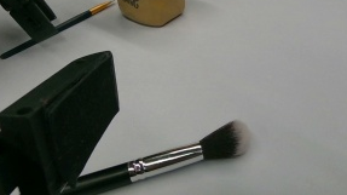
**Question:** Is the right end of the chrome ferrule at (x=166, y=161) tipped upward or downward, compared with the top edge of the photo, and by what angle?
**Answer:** 17° up

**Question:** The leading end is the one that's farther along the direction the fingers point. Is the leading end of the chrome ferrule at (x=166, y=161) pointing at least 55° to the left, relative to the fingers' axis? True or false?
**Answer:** False

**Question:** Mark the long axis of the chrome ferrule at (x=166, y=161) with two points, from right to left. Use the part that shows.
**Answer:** (x=202, y=150) and (x=128, y=173)

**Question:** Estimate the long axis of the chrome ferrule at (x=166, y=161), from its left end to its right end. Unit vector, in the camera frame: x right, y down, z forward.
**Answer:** [0.97, -0.24, 0.02]

